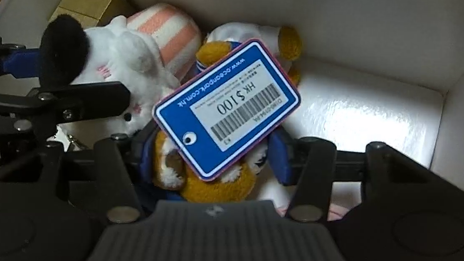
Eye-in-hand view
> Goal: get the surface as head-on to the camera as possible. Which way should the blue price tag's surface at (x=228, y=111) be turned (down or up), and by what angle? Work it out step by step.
Normal (right, down, forward): (0.21, -0.06, -0.98)
Result: turn it 7° down
